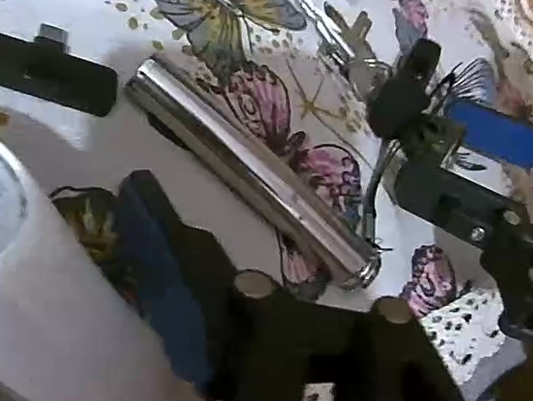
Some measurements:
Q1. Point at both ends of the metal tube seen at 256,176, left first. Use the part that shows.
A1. 134,72 and 371,282

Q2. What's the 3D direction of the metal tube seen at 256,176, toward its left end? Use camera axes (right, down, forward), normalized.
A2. x=-0.73, y=-0.62, z=-0.30

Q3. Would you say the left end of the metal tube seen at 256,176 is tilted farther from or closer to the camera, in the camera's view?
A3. Closer

